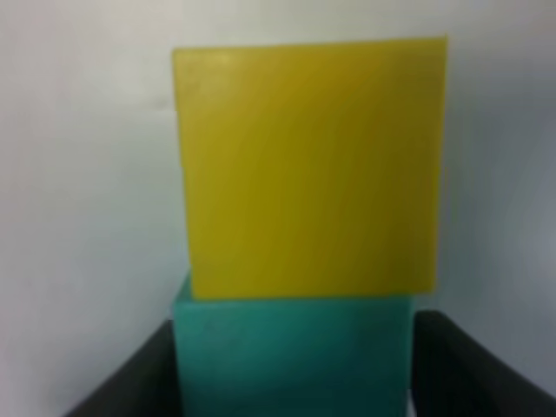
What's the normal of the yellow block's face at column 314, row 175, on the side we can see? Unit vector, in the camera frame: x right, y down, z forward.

[0.00, 0.30, -0.95]

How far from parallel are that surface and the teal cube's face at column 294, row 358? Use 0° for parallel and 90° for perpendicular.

2°

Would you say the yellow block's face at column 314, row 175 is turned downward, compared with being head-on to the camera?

yes

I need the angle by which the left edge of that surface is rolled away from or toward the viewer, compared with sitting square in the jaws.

away from the viewer by 2°

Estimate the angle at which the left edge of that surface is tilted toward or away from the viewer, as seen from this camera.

toward the viewer by 4°

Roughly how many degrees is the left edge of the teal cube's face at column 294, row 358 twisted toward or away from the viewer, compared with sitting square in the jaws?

away from the viewer by 2°

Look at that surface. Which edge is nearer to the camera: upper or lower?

the upper edge

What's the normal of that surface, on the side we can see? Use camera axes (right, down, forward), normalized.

[-0.01, 0.33, -0.95]

